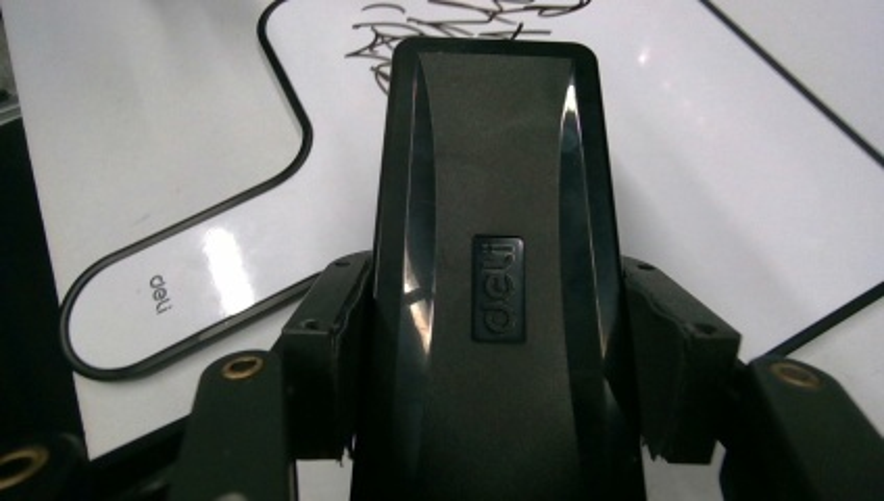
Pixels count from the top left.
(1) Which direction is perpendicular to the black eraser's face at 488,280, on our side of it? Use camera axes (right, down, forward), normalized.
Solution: x=-0.02, y=-0.32, z=-0.95
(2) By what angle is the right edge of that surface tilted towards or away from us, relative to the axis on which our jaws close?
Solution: 2 degrees towards us
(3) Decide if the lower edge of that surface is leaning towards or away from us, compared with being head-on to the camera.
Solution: towards us
